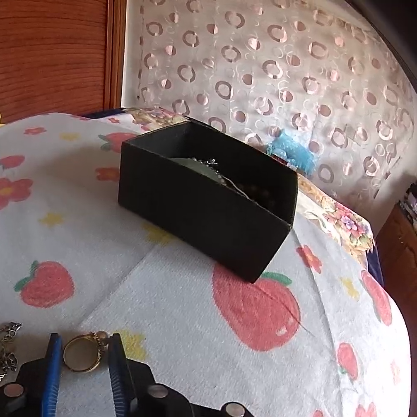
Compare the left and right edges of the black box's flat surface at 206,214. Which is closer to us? right
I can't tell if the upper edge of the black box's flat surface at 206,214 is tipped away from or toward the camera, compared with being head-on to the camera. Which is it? toward
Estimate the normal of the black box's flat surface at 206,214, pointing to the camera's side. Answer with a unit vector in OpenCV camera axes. [-0.36, 0.40, -0.84]
